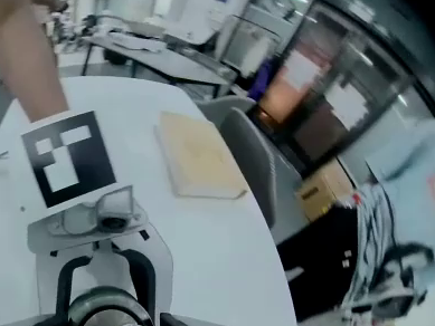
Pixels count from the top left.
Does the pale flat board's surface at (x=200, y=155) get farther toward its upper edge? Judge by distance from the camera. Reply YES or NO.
YES
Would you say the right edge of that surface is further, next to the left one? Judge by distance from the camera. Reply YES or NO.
YES
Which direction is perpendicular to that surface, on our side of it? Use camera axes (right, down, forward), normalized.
[0.48, -0.65, -0.58]
